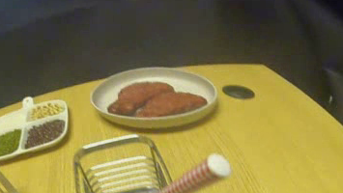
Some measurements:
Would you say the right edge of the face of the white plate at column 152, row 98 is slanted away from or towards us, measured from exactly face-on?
Towards us.
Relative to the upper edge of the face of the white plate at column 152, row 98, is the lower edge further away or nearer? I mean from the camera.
Nearer.
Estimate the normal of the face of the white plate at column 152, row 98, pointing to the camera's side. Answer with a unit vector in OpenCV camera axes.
x=-0.12, y=-0.86, z=-0.49
